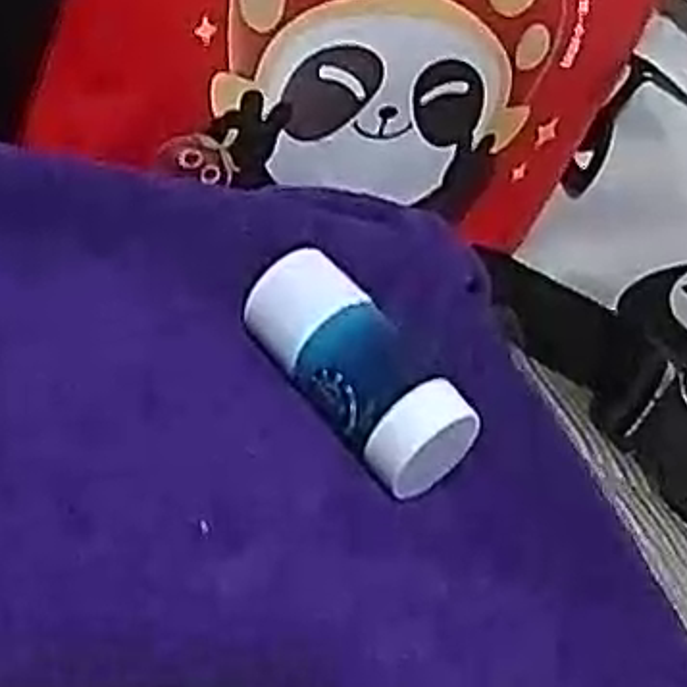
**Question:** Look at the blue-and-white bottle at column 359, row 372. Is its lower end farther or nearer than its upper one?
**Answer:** nearer

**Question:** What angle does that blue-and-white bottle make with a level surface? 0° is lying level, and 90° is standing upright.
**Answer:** 1 deg

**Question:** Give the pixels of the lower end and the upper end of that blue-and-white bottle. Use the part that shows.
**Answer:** column 447, row 478 and column 267, row 269

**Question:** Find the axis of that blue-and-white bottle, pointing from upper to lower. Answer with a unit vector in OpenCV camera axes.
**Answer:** (0.61, 0.67, -0.42)

